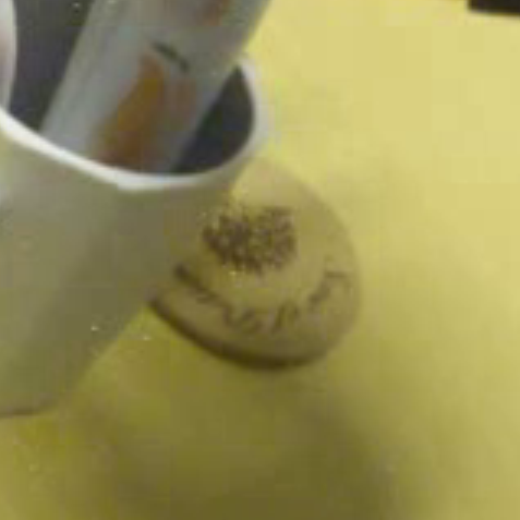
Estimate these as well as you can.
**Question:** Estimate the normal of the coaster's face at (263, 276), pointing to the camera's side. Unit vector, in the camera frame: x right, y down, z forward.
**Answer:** [0.56, -0.54, -0.63]

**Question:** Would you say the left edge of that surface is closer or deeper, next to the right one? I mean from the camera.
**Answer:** closer

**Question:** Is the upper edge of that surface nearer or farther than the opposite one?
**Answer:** farther

